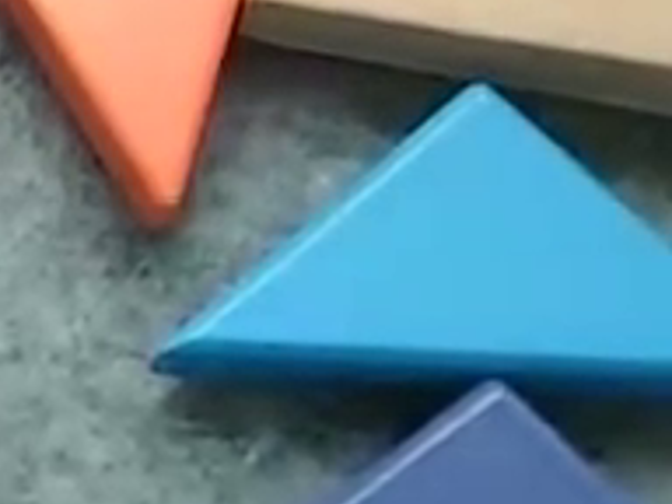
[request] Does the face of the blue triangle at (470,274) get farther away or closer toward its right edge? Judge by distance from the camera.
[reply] farther away
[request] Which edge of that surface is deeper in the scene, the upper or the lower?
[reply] upper
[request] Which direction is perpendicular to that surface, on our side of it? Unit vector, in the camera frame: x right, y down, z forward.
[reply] [0.18, -0.29, -0.94]
